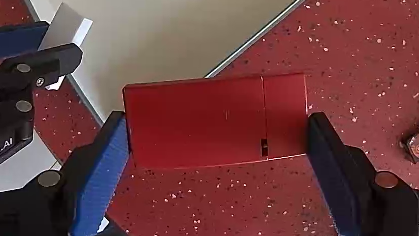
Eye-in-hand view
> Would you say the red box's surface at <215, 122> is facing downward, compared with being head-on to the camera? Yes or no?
Yes
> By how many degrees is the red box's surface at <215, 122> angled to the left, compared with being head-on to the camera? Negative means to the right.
-1
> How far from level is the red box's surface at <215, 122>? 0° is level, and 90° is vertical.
9°
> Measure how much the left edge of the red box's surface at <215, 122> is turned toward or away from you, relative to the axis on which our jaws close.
2° toward
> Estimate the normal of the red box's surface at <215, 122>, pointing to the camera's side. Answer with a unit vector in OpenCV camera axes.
[0.00, 0.20, -0.98]
